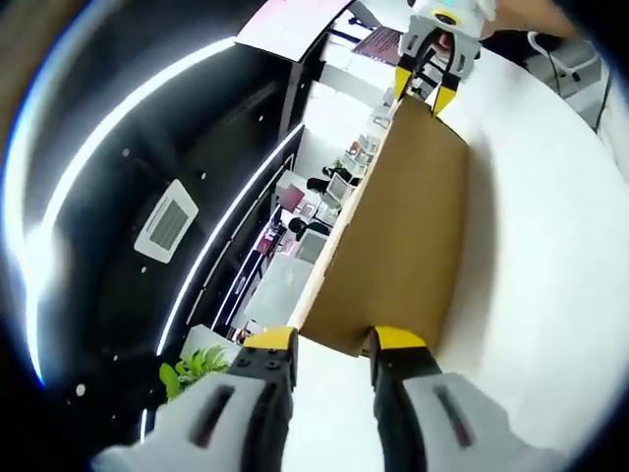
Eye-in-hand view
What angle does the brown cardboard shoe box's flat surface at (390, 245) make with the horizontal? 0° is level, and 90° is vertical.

88 degrees

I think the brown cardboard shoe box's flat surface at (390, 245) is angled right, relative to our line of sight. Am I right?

yes

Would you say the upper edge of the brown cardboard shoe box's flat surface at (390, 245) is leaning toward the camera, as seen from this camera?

no

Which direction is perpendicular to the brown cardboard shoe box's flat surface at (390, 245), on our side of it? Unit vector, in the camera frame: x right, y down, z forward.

x=0.21, y=-0.25, z=-0.94

